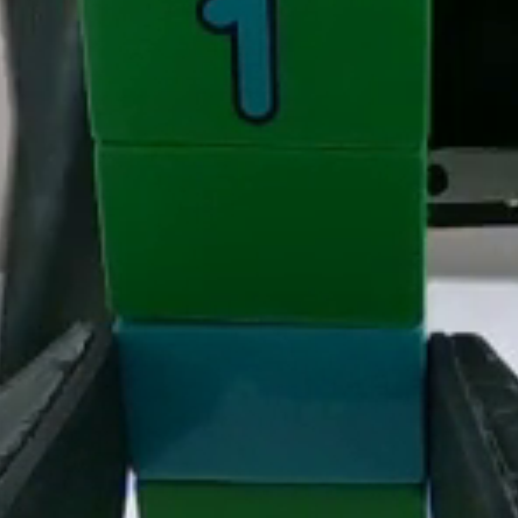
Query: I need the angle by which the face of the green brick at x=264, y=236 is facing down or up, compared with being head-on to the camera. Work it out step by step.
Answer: Normal (right, down, forward): x=-0.12, y=0.47, z=-0.87
Result: down by 27°
